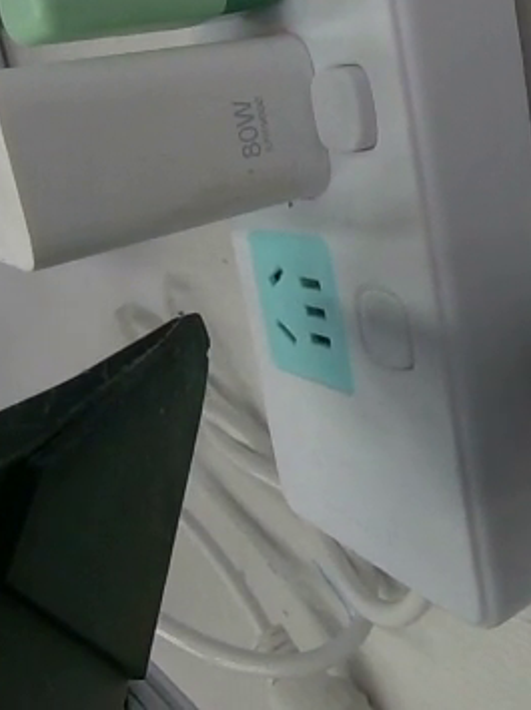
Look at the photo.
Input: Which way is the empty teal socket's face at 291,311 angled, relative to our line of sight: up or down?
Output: Down.
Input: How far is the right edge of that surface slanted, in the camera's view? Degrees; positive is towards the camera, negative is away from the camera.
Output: 60
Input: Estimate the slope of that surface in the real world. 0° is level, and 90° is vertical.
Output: 1 degree.
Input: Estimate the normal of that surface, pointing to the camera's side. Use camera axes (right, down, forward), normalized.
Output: (-0.84, 0.31, -0.44)
